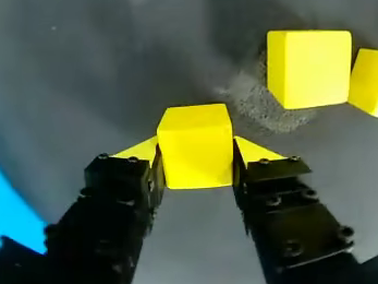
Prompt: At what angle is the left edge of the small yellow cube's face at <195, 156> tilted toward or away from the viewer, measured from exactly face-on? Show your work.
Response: Normal (right, down, forward): x=-0.06, y=0.47, z=-0.88
Result: 2 deg away

